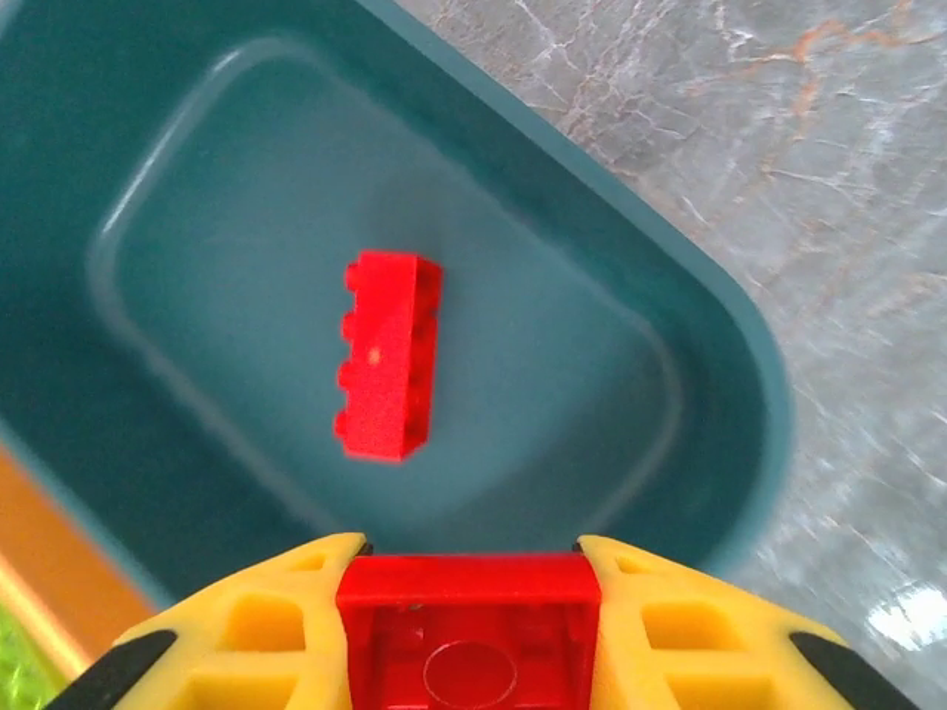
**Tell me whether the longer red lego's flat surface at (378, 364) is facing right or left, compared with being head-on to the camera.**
left

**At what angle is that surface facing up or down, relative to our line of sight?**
down by 3 degrees

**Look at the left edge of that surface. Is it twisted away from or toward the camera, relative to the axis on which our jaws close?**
away

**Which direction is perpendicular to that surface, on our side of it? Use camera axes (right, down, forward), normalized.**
(-0.20, 0.04, -0.98)

